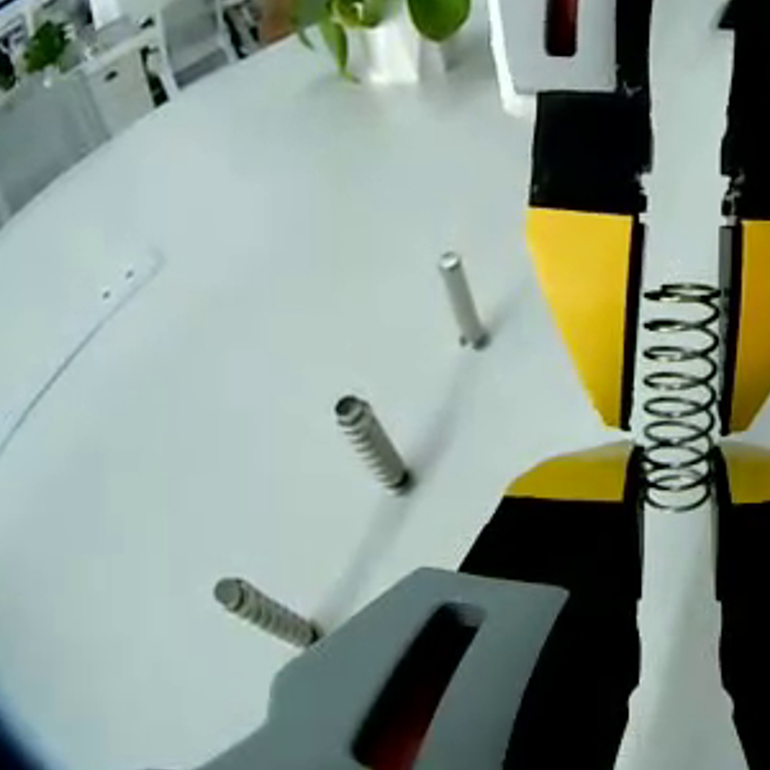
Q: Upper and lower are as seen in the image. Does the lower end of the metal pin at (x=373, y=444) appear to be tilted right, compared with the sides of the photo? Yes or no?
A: yes
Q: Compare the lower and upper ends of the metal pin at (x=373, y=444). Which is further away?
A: the lower end
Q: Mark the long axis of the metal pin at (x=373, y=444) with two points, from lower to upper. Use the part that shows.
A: (x=405, y=490) and (x=343, y=397)
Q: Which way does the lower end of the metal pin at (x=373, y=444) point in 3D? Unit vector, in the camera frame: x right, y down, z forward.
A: [0.33, 0.63, 0.70]
